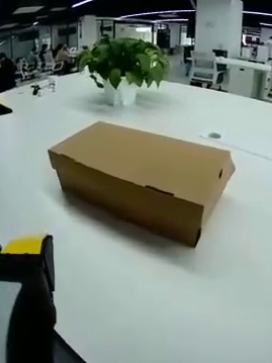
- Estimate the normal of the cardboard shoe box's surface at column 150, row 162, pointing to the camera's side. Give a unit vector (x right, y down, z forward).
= (-0.07, -0.78, -0.62)
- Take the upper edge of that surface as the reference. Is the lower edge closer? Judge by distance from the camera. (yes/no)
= yes
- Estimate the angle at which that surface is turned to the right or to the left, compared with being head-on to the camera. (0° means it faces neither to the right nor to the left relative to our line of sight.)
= left by 3 deg
